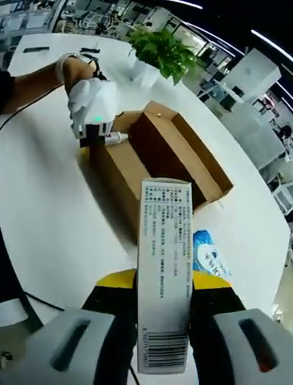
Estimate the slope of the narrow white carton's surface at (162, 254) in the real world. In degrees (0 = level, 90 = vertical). 27 degrees
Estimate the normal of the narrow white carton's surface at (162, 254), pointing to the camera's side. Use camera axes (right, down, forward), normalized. [0.03, -0.32, -0.95]
